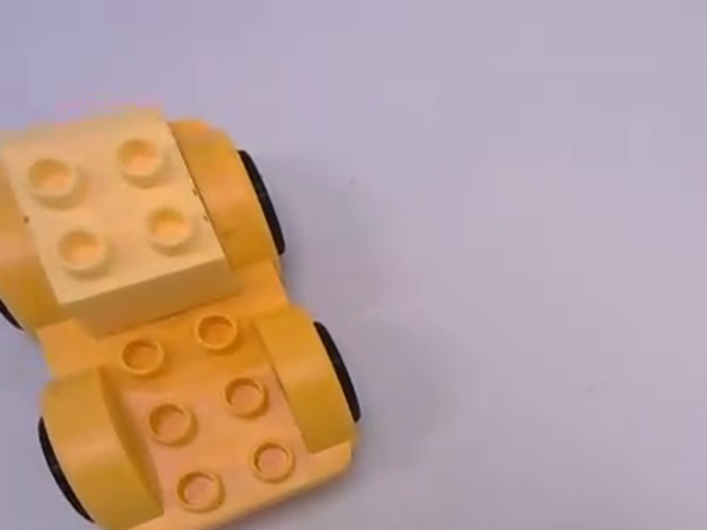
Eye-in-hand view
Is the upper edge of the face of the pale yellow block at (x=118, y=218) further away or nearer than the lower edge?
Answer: Further away.
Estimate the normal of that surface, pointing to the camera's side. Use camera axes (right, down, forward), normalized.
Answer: [0.05, -0.42, -0.91]
